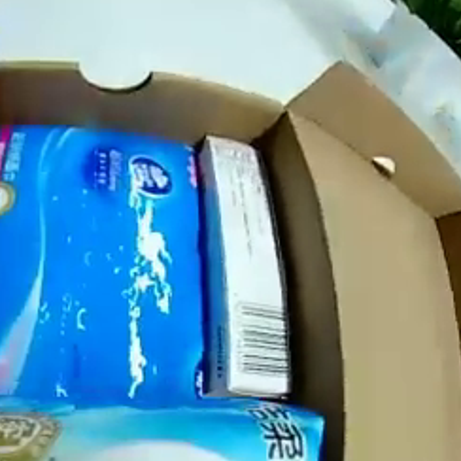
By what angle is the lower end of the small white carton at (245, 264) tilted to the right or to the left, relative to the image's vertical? 6 degrees to the right
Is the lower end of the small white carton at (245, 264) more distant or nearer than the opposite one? nearer
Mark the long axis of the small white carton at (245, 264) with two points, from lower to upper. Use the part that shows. (251, 397) and (224, 135)
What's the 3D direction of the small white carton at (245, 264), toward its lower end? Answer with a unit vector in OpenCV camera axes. [0.06, 0.86, -0.50]
